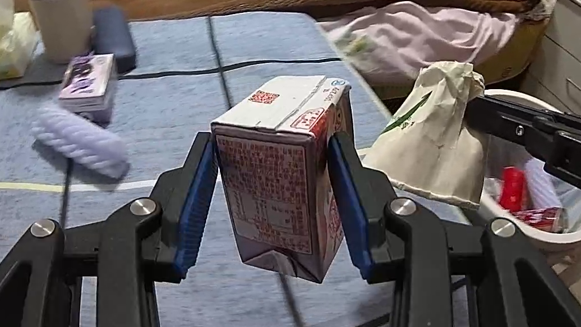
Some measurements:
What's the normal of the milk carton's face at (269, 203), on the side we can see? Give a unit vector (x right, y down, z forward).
x=-0.36, y=0.52, z=-0.77
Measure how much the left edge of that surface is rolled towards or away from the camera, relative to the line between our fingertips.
24° away
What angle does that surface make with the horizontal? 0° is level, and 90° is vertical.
77°
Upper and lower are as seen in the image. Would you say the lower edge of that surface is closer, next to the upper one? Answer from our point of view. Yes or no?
no
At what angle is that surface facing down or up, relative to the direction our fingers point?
1° down
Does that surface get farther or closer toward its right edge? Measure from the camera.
closer
